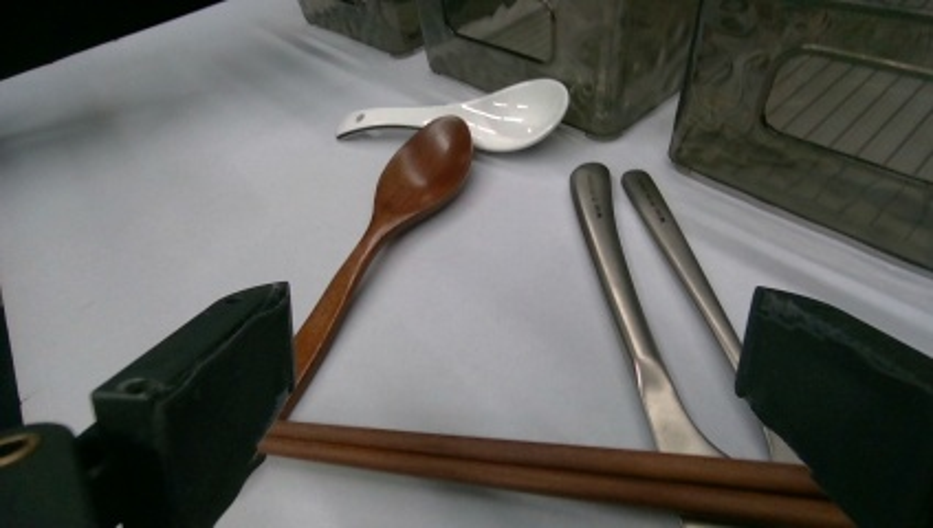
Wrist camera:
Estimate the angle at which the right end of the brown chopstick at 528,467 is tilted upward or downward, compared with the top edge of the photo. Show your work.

Ends: right 848,504; left 262,435
Result: 7° down

